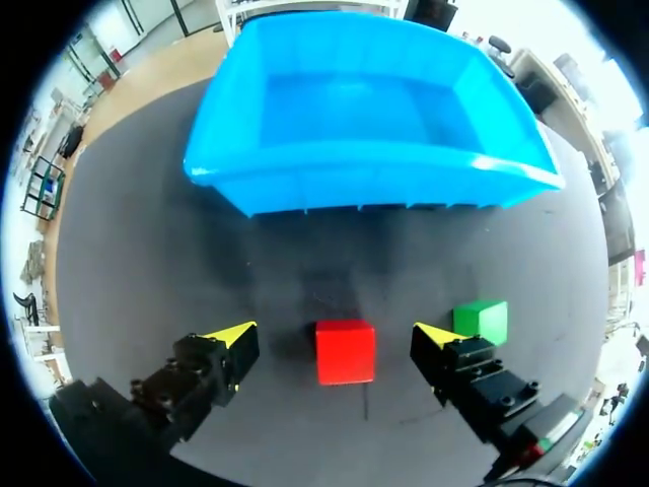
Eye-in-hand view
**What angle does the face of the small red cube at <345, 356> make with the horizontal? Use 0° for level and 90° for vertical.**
1 deg

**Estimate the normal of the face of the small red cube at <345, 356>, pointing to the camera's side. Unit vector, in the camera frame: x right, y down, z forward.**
[0.03, -0.19, -0.98]

